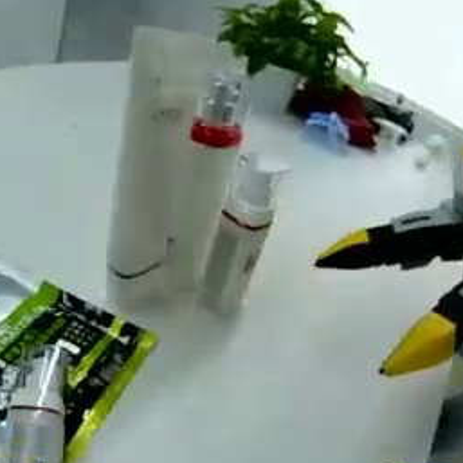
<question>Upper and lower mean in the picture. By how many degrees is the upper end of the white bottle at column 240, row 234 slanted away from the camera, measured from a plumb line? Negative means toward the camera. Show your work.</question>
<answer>Ends: upper column 262, row 157; lower column 217, row 312
Axis, lower to upper (right, down, forward): x=0.24, y=-0.87, z=-0.44
Up: x=0.28, y=-0.82, z=-0.50
Result: 4</answer>
